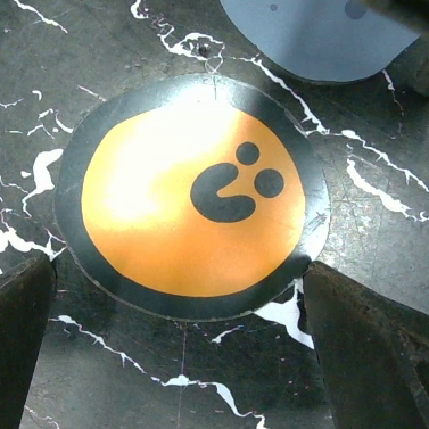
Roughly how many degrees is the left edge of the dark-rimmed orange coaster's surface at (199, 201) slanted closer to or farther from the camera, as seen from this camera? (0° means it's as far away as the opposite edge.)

closer to the camera by 2 degrees

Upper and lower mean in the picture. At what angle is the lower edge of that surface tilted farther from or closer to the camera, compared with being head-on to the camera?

farther from the camera by 2 degrees

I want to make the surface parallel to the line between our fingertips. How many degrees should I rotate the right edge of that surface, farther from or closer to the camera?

0 degrees

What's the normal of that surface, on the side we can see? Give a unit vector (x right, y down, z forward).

(0.06, 0.07, -1.00)

